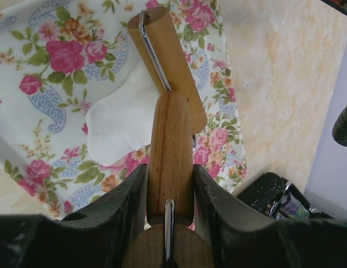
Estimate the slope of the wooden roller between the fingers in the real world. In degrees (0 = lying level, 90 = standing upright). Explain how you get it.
Ends: upper (171, 91); lower (171, 226)
Axis, lower to upper (right, down, forward): x=0.00, y=-0.75, z=0.67
Up: x=0.60, y=0.34, z=-0.73
Result: 47 deg

